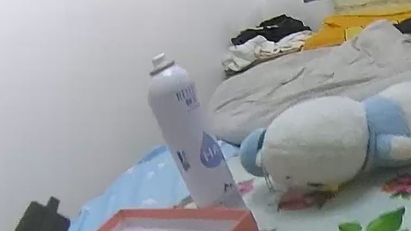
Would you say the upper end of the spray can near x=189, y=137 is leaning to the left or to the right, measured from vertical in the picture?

left

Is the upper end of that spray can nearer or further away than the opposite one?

nearer

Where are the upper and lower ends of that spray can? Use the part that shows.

x=157, y=55 and x=226, y=218

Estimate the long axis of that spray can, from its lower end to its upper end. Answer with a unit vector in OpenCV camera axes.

x=-0.40, y=-0.91, z=-0.14

